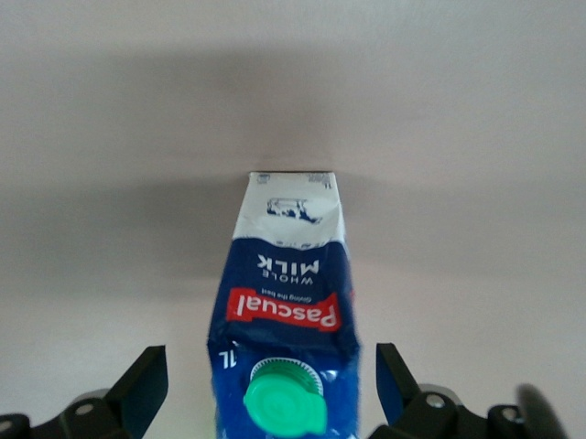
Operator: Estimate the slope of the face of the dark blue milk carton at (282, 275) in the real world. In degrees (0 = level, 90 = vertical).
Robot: 85°
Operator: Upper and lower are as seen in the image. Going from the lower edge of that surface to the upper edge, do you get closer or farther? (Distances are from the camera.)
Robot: farther
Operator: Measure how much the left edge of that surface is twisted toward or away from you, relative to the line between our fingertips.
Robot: toward by 2°
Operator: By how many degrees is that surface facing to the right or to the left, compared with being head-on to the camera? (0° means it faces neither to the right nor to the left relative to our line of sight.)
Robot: 0°
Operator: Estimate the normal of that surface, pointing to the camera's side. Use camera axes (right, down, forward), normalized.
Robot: [0.02, -0.83, -0.56]
